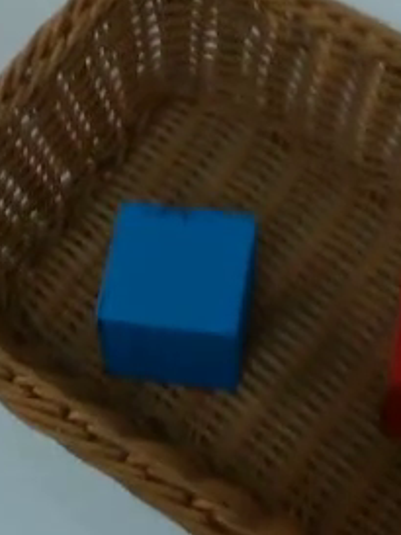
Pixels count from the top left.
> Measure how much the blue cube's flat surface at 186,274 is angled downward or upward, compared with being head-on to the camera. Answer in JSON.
{"direction": "up", "degrees": 28}
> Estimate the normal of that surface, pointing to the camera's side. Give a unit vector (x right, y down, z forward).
(-0.05, -0.48, -0.88)
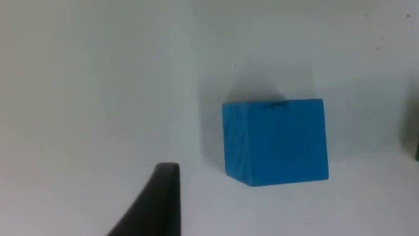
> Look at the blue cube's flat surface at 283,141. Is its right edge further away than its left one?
Yep.
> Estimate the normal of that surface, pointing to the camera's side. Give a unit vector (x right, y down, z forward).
(0.24, 0.00, -0.97)
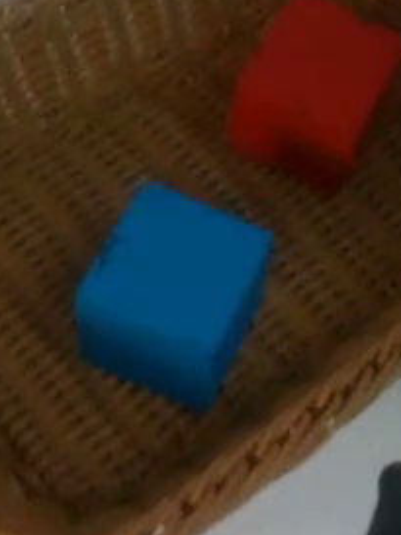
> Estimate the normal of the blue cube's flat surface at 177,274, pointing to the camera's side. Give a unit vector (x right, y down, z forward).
(0.02, -0.46, -0.89)
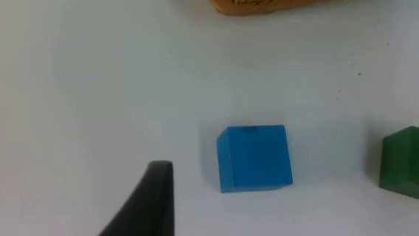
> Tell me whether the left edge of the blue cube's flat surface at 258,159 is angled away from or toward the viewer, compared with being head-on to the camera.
Toward.
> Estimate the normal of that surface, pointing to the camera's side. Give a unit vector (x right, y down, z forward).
(0.17, -0.26, -0.95)
